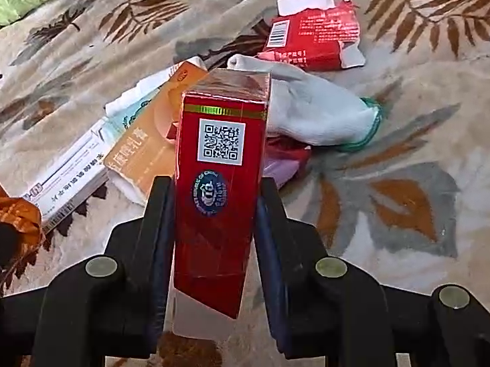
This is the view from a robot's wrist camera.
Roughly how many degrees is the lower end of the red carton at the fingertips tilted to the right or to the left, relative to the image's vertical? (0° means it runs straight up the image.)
4 deg to the left
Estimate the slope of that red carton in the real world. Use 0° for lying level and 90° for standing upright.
50 deg
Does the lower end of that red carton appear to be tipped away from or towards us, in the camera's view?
away from us
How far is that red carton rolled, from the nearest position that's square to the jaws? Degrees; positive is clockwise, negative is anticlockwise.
3
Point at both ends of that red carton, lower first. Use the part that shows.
204,337 and 225,69
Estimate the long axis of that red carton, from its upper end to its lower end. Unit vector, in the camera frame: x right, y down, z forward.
x=-0.08, y=0.93, z=0.36
